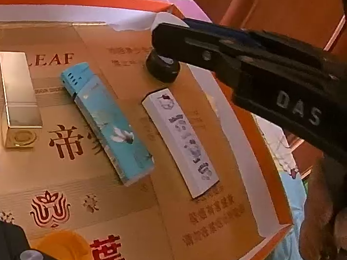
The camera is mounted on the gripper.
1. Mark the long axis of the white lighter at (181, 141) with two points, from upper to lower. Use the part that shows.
(151, 92) and (207, 192)
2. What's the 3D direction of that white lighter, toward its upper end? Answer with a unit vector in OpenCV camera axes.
[-0.55, -0.83, 0.11]
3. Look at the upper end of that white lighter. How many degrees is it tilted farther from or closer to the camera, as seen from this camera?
4 degrees farther
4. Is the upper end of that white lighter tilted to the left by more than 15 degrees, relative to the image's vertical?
Yep
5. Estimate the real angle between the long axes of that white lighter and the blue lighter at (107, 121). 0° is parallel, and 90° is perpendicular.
2 degrees
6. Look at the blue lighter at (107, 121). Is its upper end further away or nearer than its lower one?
Further away
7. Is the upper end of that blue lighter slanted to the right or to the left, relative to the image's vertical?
Left
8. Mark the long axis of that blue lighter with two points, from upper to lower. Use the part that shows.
(69, 66) and (141, 178)
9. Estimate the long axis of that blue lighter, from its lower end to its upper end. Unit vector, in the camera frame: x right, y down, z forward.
[-0.58, -0.81, 0.11]
